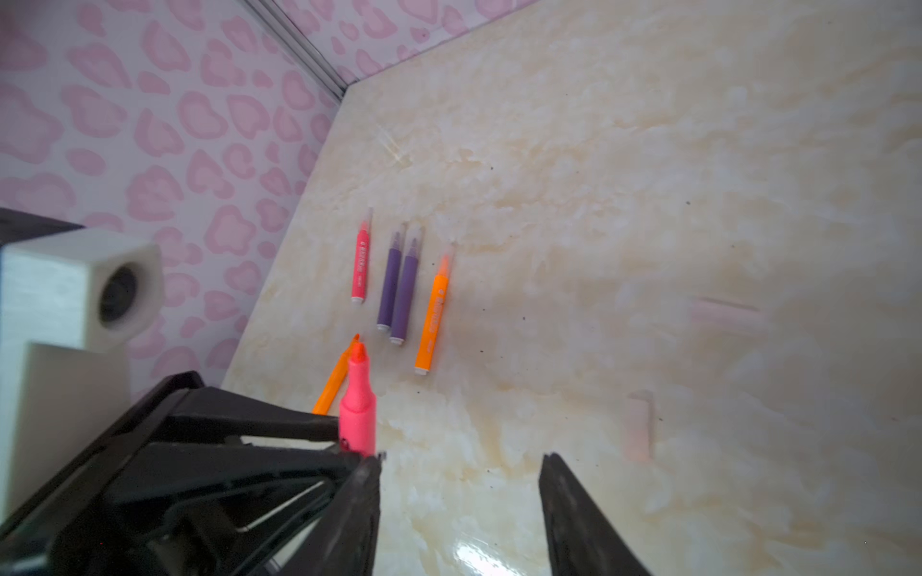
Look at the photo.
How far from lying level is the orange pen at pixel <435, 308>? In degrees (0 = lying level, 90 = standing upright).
3°.
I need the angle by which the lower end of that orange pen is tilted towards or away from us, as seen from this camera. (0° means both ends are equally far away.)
Towards us by 17°.
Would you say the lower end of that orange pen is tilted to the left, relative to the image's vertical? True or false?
True.
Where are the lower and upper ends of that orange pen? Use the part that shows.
<420, 375> and <450, 243>
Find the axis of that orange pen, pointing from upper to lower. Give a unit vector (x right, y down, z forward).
x=-0.20, y=0.92, z=-0.35
